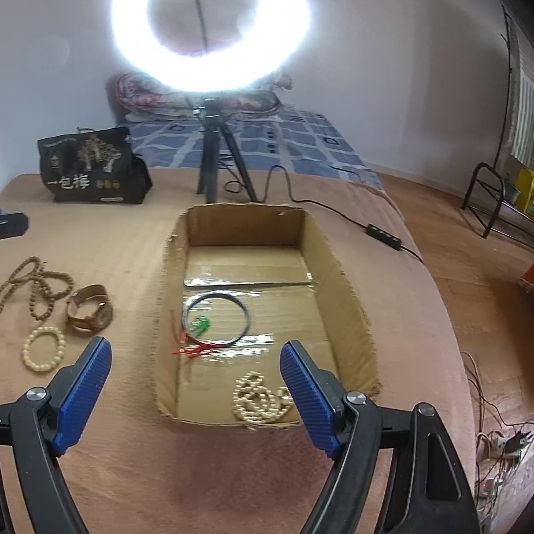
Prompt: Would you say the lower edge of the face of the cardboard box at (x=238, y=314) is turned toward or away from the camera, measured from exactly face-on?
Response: toward

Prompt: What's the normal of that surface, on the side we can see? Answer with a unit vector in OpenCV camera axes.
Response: (0.14, -0.73, -0.67)

